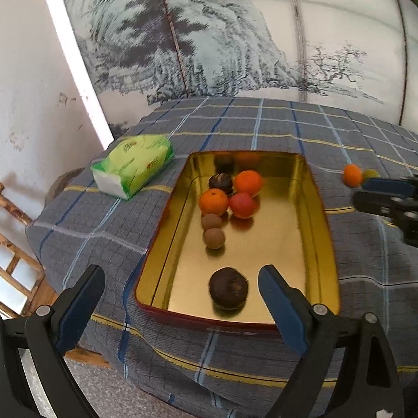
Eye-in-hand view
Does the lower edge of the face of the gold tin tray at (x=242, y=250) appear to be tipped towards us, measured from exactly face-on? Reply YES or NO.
YES
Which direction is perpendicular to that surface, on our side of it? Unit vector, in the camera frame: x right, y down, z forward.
(-0.10, -0.70, -0.71)
